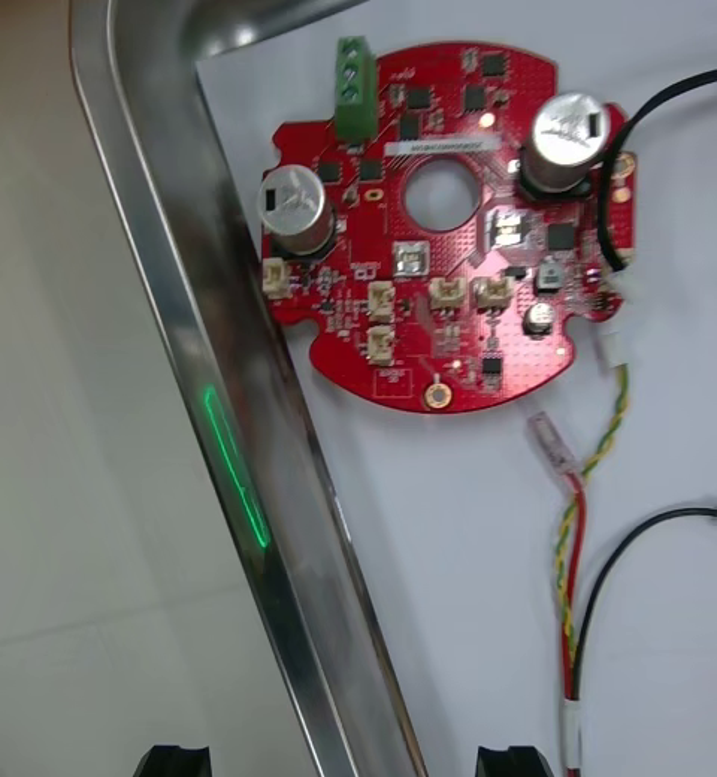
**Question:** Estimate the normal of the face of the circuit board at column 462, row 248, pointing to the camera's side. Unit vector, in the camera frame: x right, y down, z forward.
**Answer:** (-0.11, -0.12, -0.99)

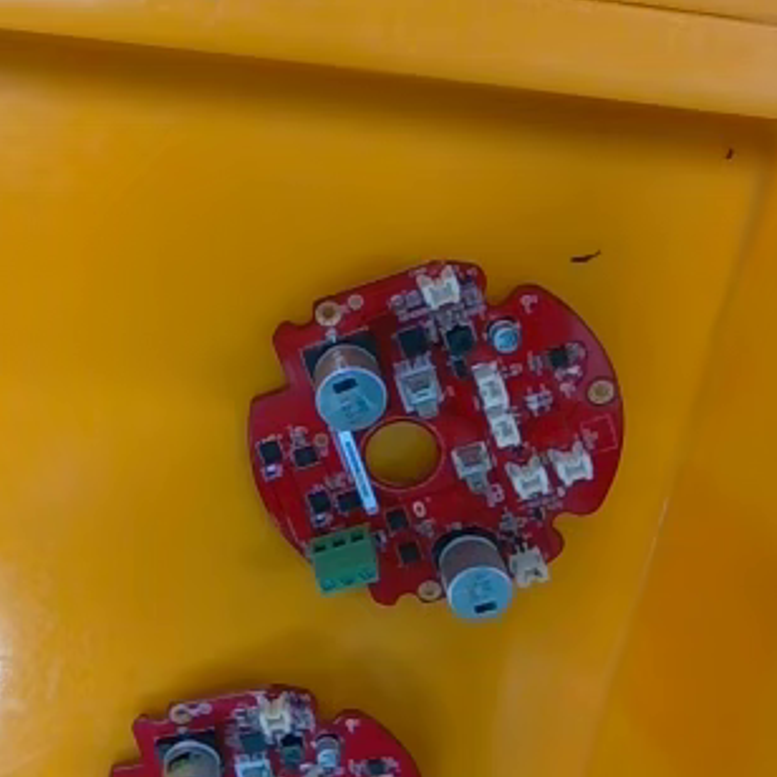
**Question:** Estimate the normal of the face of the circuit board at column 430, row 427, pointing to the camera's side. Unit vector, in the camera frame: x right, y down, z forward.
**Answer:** (0.11, 0.43, -0.89)

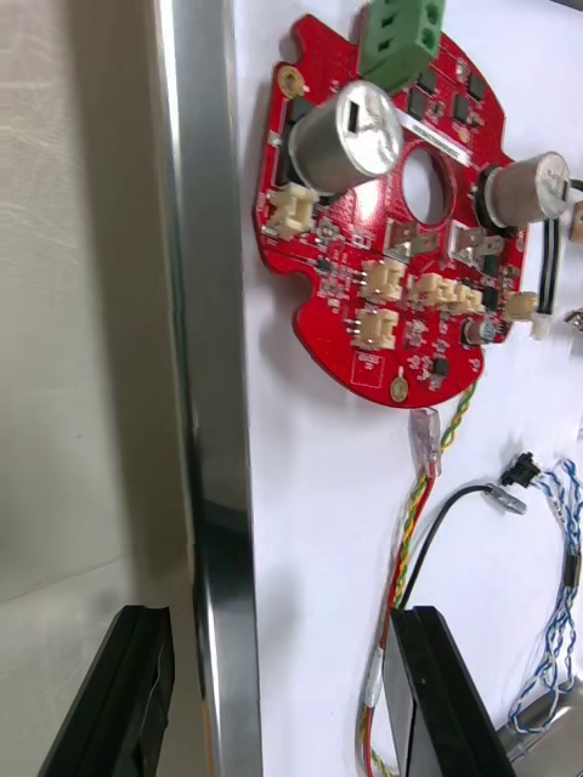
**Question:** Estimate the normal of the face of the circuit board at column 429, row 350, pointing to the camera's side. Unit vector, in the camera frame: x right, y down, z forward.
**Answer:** (0.53, 0.15, -0.83)

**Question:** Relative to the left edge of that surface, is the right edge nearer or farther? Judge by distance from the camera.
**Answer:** Farther.

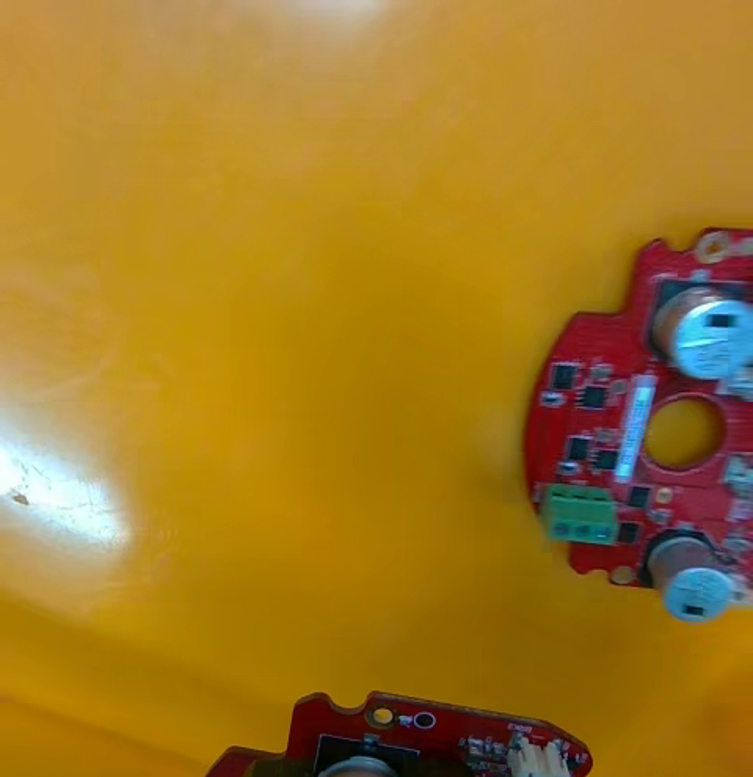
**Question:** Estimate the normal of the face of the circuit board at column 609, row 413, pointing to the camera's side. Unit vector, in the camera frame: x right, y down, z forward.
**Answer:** (-0.11, 0.33, -0.94)

